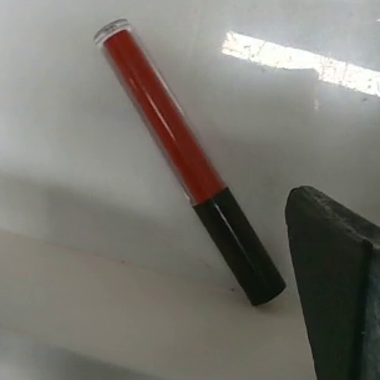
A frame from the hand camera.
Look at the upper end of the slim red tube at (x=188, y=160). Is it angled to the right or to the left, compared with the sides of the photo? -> to the left
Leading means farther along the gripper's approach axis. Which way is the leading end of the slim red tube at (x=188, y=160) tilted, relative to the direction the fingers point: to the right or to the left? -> to the left
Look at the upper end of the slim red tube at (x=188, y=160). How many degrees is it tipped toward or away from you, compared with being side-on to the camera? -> 6° toward me
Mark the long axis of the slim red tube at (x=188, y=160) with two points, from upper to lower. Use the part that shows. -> (x=107, y=24) and (x=272, y=299)
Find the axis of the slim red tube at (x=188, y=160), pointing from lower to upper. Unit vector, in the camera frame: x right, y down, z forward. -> (-0.51, -0.85, -0.14)
